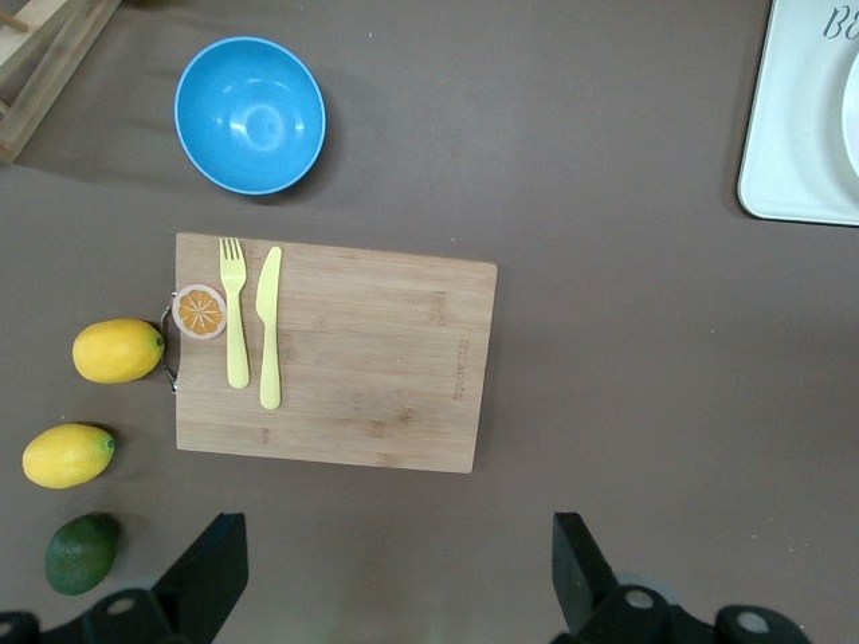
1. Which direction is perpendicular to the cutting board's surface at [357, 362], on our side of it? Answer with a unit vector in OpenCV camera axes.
x=0.02, y=0.20, z=-0.98
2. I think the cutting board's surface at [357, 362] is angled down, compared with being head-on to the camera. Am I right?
Yes.
